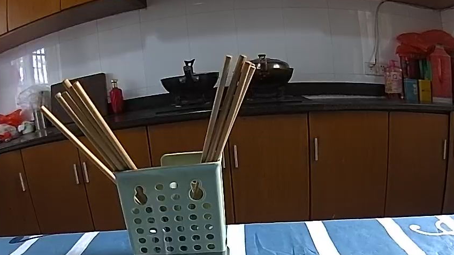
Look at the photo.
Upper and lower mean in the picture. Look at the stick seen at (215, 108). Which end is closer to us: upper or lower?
upper
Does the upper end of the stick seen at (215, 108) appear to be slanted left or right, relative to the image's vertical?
right
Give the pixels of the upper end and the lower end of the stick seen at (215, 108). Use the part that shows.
(229, 55) and (202, 161)
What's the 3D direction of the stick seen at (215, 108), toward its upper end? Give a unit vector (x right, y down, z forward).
[0.24, -0.89, -0.38]
